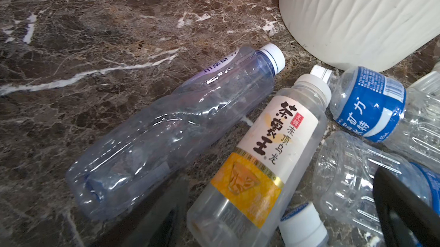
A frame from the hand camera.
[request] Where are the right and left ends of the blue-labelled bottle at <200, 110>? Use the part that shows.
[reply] <280, 49> and <76, 203>
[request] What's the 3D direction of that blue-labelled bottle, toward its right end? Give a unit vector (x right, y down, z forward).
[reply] (0.79, -0.61, 0.11)
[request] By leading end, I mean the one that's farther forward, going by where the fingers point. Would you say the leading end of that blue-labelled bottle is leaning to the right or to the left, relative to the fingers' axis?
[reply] to the right
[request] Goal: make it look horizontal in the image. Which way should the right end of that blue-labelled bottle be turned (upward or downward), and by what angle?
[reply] turn it 37° downward
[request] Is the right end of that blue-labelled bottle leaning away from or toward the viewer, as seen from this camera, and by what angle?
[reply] 5° away from the viewer
